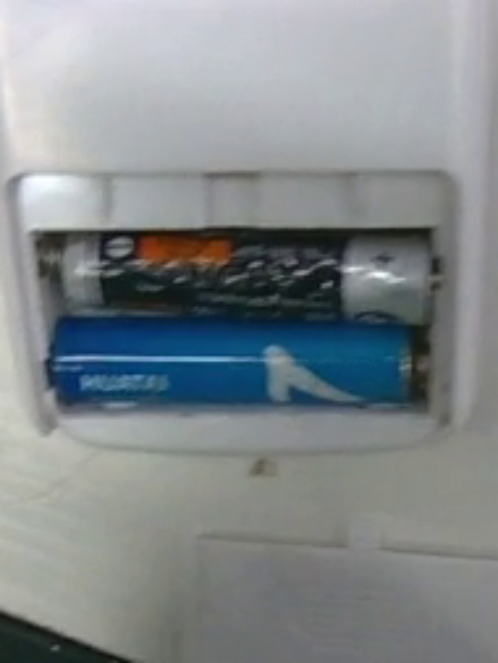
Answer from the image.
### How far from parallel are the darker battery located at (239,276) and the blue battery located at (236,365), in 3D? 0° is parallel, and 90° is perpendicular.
3 degrees

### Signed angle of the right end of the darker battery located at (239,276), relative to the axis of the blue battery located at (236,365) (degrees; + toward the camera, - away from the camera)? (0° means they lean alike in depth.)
3

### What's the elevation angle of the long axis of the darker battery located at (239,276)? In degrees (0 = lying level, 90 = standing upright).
4 degrees

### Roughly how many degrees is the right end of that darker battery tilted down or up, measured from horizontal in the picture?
0 degrees

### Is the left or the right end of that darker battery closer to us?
Right

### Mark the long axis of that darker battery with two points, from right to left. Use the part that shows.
(433,277) and (42,275)

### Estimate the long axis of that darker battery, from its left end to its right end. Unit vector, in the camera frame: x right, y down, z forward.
x=0.98, y=0.00, z=-0.19

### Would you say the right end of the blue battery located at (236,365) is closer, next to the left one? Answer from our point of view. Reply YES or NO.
YES

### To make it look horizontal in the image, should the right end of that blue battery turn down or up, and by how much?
0 degrees

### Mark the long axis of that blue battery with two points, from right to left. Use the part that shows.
(421,366) and (48,364)

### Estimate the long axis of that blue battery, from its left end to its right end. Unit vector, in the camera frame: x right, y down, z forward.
x=0.99, y=0.00, z=-0.13

